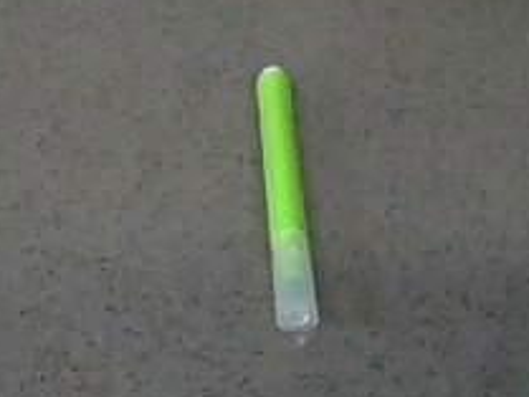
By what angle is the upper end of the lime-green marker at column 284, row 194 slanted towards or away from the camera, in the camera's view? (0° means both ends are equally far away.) 39° away
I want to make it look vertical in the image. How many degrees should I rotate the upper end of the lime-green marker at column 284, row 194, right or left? turn it 6° right
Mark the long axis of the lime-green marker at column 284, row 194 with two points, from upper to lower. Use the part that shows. column 270, row 66 and column 298, row 330
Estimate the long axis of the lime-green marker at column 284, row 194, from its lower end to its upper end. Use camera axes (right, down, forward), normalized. (-0.06, -0.78, 0.62)
